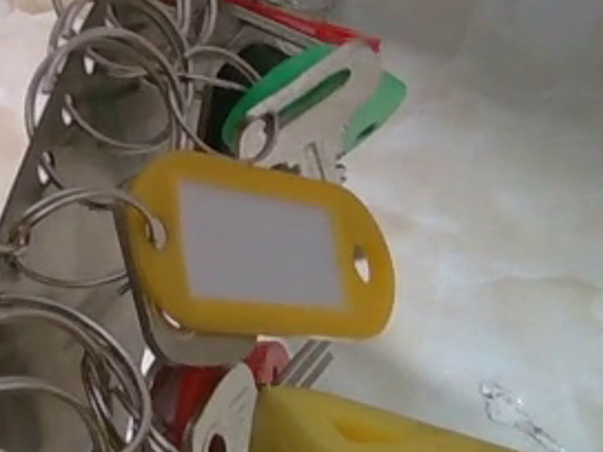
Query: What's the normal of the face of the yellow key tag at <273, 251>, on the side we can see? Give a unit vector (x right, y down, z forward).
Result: x=0.76, y=-0.29, z=-0.58
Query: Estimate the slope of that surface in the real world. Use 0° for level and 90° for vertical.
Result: 72°.
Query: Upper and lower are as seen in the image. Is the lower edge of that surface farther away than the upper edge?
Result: Nope.
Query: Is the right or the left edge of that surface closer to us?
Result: Left.
